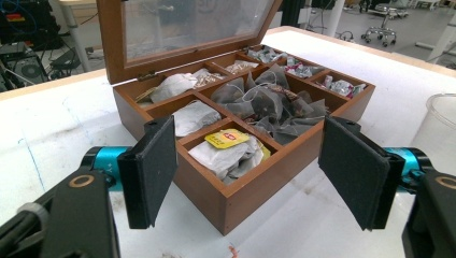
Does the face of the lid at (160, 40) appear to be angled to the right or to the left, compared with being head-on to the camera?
Right

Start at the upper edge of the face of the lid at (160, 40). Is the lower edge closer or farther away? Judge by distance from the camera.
Farther away

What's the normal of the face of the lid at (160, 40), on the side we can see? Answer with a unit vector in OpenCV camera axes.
x=0.64, y=0.68, z=-0.34

